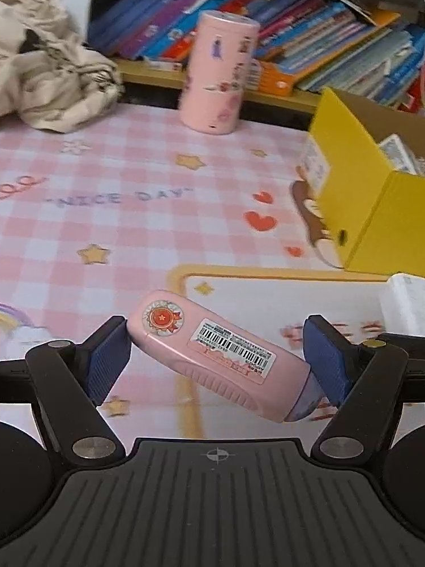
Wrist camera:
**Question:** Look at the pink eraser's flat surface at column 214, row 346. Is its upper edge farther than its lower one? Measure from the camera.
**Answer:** Yep

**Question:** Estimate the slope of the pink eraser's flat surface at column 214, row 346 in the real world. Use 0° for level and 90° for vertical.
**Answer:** 16°

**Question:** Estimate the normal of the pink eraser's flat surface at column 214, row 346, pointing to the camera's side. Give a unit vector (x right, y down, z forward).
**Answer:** x=0.09, y=-0.49, z=-0.87

